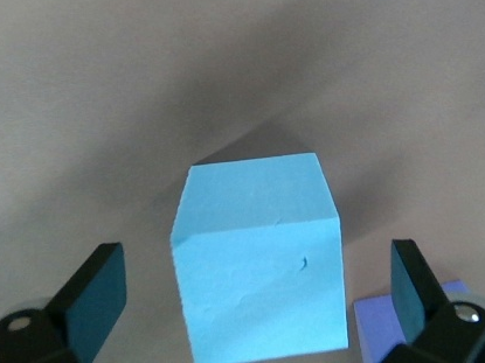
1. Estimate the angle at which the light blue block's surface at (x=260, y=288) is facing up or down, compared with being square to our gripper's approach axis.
7 degrees down
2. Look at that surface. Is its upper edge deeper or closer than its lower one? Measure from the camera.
Closer
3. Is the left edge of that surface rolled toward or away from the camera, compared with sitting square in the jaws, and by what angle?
3 degrees toward the camera
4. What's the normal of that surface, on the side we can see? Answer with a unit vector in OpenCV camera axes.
x=-0.02, y=0.43, z=-0.90
